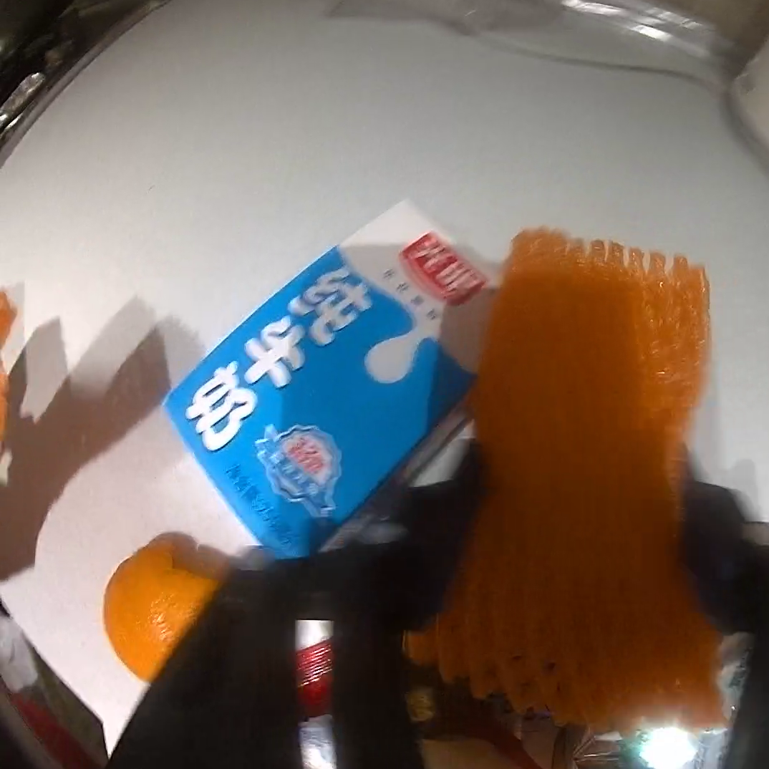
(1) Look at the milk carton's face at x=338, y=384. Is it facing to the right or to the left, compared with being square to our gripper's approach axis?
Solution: right
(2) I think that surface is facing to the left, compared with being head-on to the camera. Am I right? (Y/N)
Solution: Y
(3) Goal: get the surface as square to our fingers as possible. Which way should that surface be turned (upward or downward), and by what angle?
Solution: turn it down by 40°
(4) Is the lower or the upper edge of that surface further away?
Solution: upper
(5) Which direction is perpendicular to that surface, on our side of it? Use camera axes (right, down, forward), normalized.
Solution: (-0.11, -0.32, -0.94)
